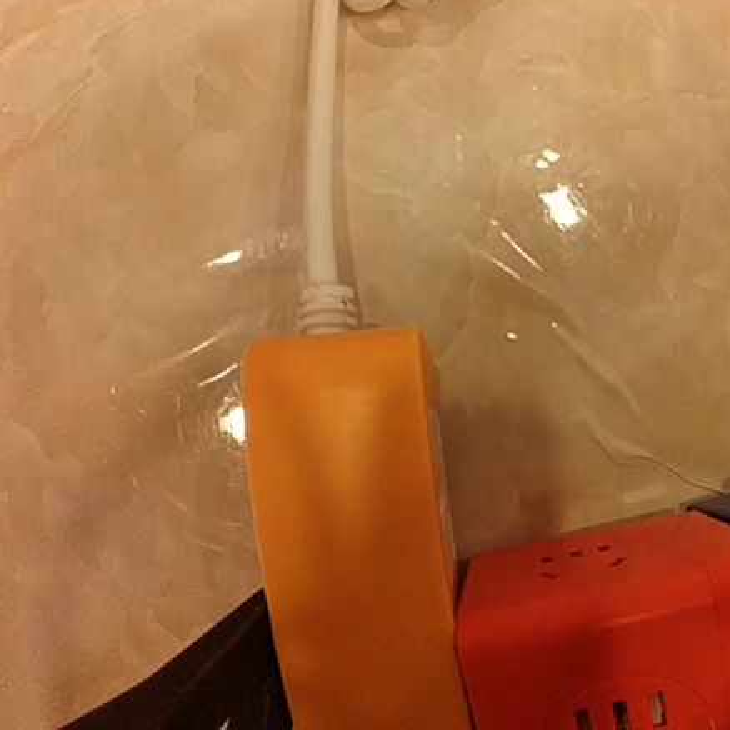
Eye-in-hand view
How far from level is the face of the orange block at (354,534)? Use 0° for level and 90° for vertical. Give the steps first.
Normal (right, down, forward): (-0.16, -0.17, -0.97)
Up: (0.02, -0.14, -0.99)
Result: 10 degrees

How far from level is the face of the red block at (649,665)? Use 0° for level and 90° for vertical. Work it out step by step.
Normal (right, down, forward): (-0.25, -0.17, -0.95)
Up: (0.02, -0.14, -0.99)
Result: 15 degrees

